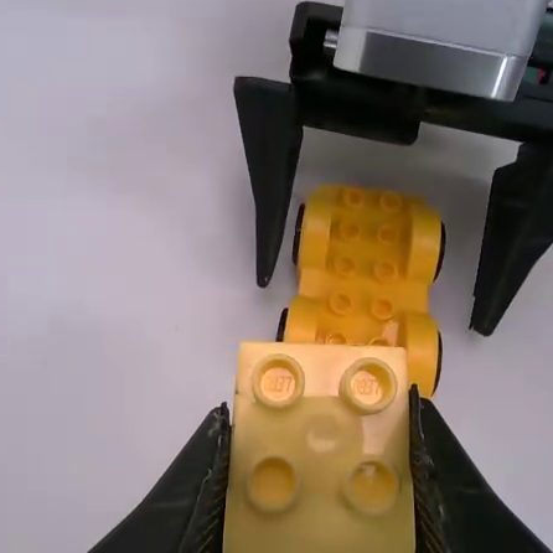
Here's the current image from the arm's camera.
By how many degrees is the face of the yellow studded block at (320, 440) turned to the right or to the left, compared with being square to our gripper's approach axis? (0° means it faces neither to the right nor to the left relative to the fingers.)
to the left by 2 degrees
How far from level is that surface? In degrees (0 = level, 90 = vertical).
7 degrees
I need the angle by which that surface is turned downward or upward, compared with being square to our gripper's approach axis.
upward by 44 degrees
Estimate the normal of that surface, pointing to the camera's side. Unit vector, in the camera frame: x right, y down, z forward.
x=-0.06, y=-0.28, z=-0.96
